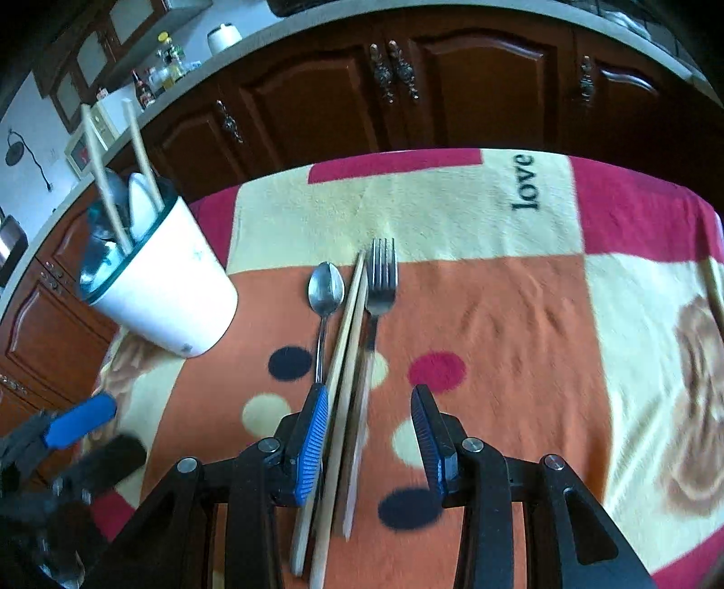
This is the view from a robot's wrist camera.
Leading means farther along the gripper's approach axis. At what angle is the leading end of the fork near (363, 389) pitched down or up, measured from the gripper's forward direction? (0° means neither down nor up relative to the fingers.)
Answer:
45 deg up.
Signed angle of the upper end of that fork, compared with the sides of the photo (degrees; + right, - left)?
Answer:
10
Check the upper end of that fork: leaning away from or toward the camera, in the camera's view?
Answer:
Away.
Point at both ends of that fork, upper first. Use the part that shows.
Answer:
(388, 238) and (337, 538)
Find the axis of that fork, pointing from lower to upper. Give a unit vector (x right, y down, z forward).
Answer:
(0.16, -0.80, 0.58)
